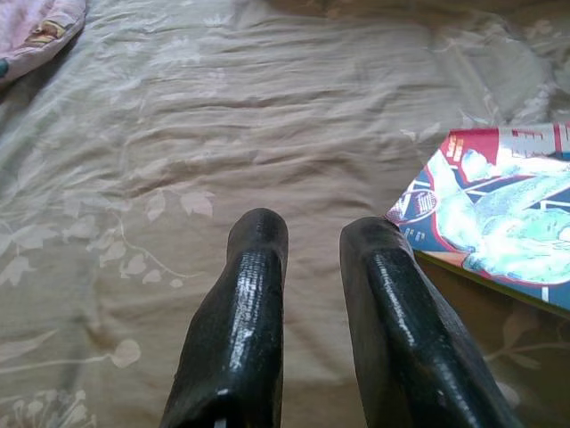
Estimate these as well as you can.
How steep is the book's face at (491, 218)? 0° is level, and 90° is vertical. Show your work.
Normal (right, down, forward): [-0.49, -0.60, -0.63]
Up: [-0.05, -0.61, -0.79]
Result: 27 deg
